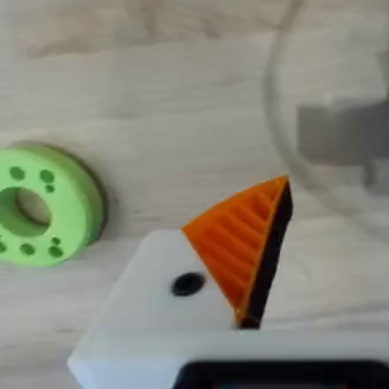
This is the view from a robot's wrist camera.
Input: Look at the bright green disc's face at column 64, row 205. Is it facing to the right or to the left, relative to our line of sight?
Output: left
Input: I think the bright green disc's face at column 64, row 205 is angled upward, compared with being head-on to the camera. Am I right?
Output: no
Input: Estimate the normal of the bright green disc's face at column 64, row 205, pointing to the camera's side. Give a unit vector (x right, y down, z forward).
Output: [-0.36, 0.34, -0.87]
